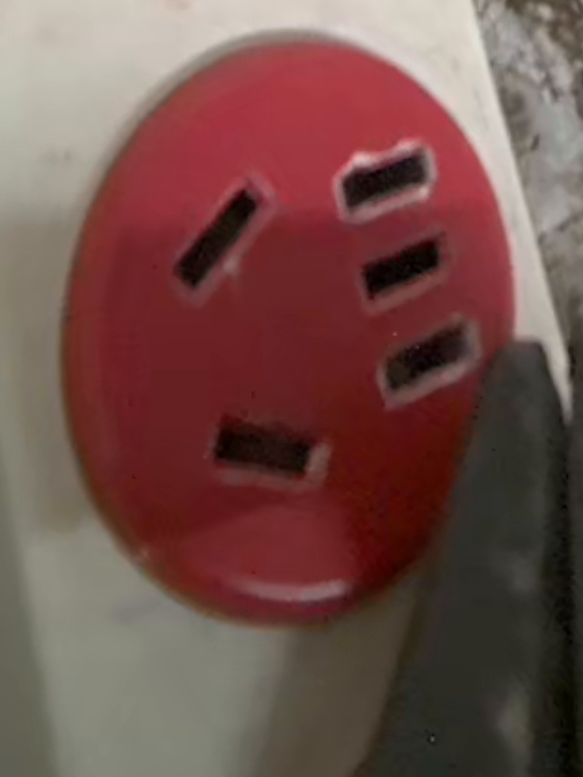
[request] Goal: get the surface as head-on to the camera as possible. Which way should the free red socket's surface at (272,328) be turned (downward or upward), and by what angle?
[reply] turn it up by 2°
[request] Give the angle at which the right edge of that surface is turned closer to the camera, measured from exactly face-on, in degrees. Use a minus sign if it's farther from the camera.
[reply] -20
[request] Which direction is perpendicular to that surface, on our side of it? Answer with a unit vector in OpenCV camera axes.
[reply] [0.36, 0.06, -0.93]
